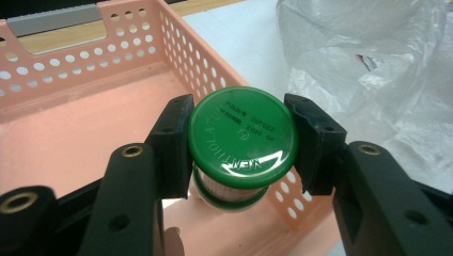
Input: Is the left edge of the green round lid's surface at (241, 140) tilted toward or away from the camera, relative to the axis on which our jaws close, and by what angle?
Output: 3 degrees toward the camera.
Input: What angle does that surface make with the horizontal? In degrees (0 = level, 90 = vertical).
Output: 11 degrees.
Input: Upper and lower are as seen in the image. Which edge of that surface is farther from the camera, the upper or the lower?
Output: The upper edge.
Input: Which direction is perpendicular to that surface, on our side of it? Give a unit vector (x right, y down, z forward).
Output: (0.05, -0.47, -0.88)
